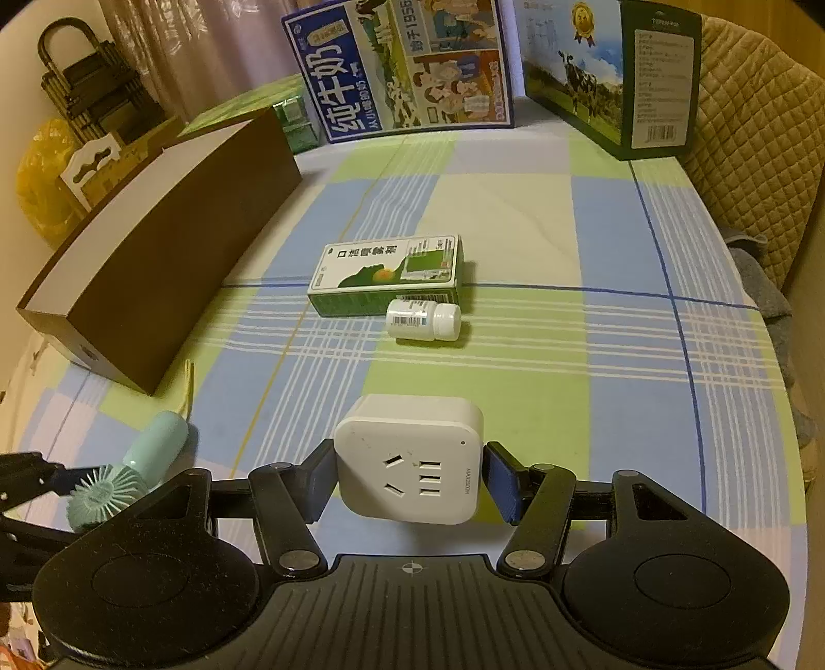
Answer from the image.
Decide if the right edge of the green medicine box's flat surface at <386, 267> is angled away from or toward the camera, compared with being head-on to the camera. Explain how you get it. Normal (right, down, forward): (-0.21, -0.56, -0.80)
Result: toward
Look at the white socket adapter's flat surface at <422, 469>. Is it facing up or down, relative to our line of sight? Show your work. Normal (right, down, forward): (-0.15, 0.22, -0.96)
Result: down
